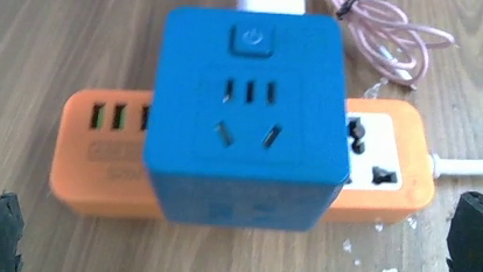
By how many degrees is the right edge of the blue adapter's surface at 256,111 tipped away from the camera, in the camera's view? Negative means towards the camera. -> 4
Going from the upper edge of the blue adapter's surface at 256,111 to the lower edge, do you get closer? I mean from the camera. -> yes
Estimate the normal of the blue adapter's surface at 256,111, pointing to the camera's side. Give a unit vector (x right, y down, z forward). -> [0.04, -0.37, -0.93]
